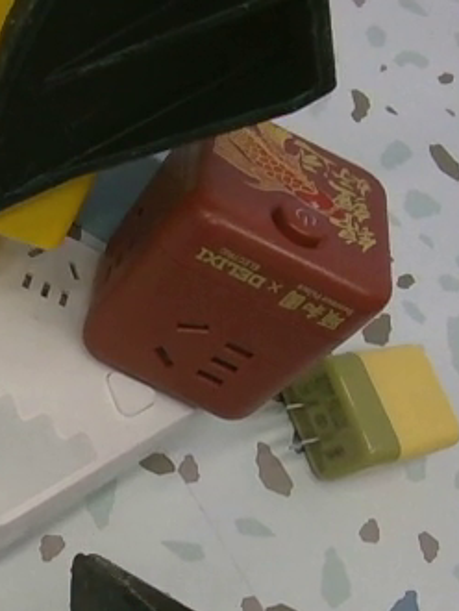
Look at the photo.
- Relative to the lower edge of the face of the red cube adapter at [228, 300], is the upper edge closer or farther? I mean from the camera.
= closer
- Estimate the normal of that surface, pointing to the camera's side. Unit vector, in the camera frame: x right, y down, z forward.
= (-0.05, 0.62, -0.78)
